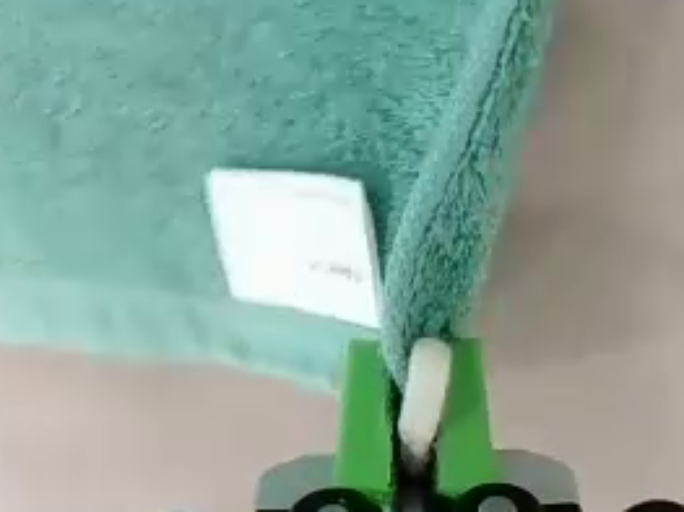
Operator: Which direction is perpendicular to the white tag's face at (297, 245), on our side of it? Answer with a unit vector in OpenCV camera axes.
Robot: x=-0.29, y=0.50, z=-0.81
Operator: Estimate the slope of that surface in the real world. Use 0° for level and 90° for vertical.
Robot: 6°
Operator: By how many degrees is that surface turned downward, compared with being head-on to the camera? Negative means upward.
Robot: 31
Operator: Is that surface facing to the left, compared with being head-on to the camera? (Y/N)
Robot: Y
